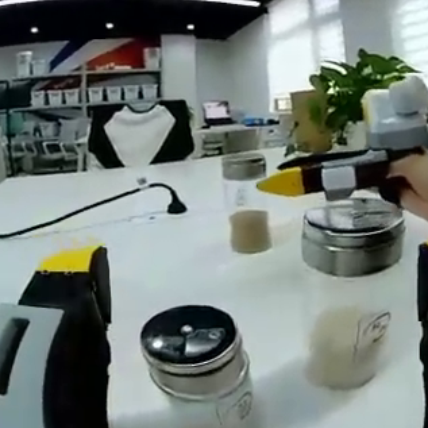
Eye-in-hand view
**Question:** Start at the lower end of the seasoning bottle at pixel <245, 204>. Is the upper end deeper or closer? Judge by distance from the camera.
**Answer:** closer

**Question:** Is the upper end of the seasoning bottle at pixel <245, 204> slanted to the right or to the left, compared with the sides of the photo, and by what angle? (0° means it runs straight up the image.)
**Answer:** 9° to the left

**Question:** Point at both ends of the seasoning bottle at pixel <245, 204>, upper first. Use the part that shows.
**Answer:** <238, 154> and <253, 253>

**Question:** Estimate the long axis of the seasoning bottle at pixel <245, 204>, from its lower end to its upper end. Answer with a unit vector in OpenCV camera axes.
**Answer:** x=-0.16, y=-0.93, z=-0.33

